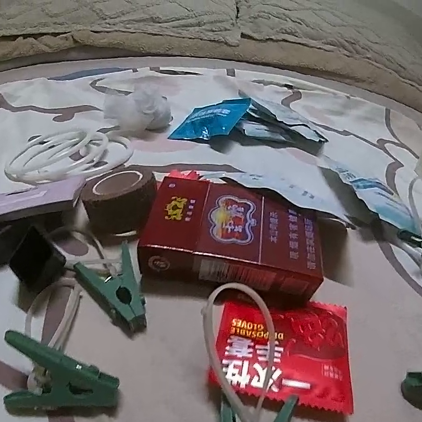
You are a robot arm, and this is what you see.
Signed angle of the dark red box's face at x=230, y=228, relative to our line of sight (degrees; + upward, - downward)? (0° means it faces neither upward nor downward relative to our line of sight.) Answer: 44
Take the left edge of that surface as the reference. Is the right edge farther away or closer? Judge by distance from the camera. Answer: Farther away.
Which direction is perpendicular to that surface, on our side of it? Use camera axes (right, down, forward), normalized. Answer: [0.15, -0.72, -0.68]
